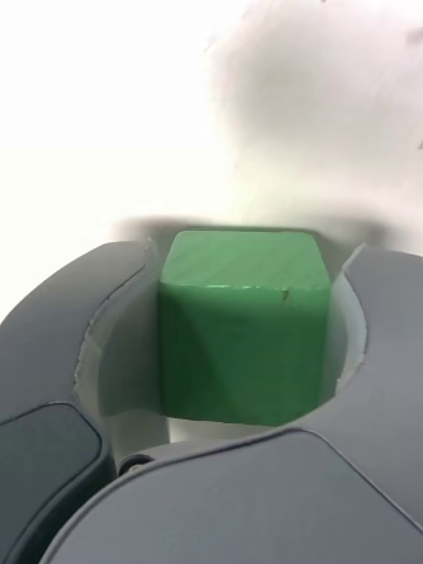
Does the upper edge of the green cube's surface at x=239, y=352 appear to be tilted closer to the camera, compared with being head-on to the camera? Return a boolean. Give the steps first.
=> Normal (right, down, forward): x=-0.05, y=0.35, z=-0.94
Result: True
